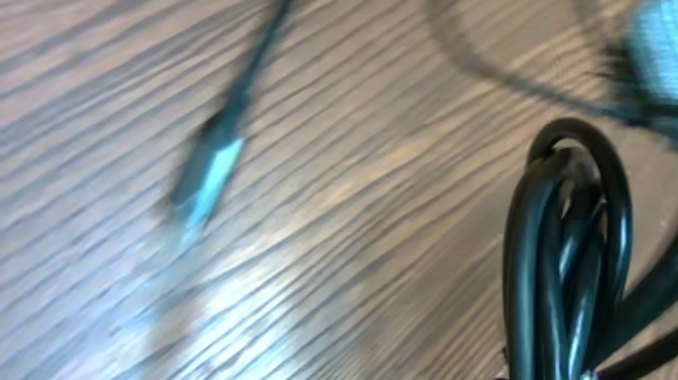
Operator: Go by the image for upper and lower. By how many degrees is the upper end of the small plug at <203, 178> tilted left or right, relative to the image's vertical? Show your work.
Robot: Ends: upper <229, 116>; lower <177, 241>
Result: 23 degrees right
